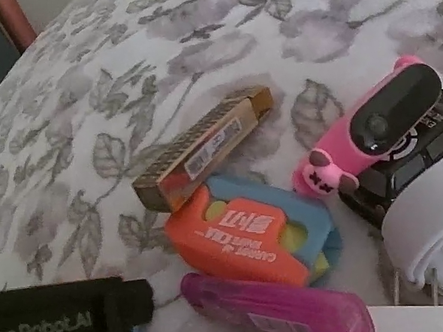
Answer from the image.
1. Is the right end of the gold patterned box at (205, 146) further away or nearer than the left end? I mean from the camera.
Further away
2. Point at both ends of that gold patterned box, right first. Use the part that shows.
(269, 89) and (146, 208)
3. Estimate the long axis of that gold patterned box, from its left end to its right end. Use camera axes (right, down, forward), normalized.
[0.57, -0.59, 0.56]
